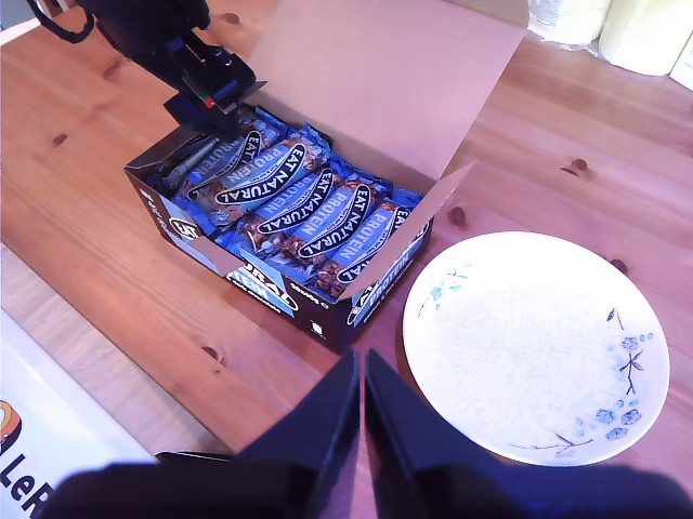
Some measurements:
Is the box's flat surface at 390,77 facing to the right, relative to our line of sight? No.
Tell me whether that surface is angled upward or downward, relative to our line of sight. Up.
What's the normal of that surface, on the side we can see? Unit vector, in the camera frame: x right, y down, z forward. [-0.36, -0.13, -0.92]
